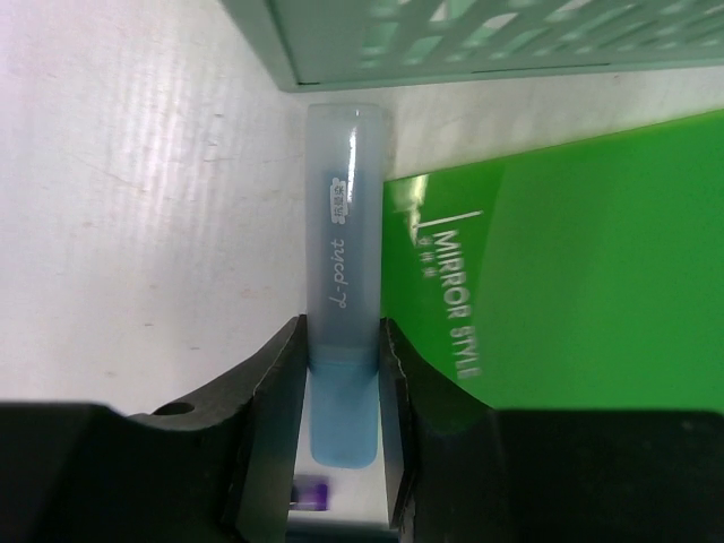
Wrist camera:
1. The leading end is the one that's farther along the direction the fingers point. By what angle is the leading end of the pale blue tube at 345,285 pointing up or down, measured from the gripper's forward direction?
Up by 51 degrees.
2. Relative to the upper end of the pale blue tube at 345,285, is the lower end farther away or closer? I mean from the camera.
Farther away.
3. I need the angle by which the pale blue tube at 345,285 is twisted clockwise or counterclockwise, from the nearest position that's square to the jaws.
Clockwise by 1 degree.
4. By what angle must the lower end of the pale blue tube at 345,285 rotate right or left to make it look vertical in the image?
Turn it right by 1 degree.
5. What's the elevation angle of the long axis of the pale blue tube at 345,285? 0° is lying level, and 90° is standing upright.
2 degrees.
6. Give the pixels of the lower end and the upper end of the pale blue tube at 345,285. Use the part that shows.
343,467 and 348,104
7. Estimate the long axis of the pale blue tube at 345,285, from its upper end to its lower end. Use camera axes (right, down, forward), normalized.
[-0.02, 0.98, 0.20]
